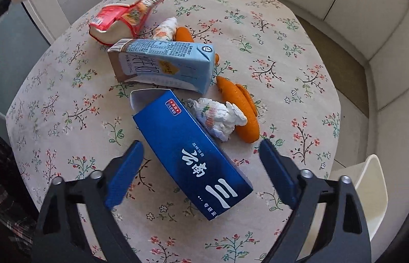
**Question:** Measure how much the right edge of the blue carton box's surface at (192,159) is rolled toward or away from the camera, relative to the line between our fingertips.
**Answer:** toward the camera by 2°

